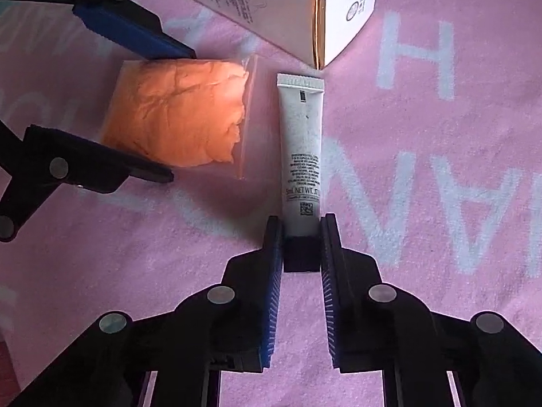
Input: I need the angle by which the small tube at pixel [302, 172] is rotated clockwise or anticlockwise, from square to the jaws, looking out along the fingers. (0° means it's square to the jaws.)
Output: 0°.
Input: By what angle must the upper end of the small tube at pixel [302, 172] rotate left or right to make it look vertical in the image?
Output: 0°.
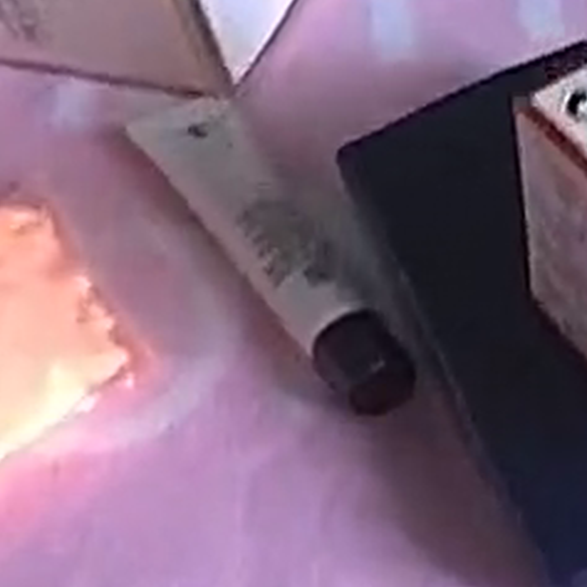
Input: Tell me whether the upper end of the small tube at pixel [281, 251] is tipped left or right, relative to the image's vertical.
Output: Left.
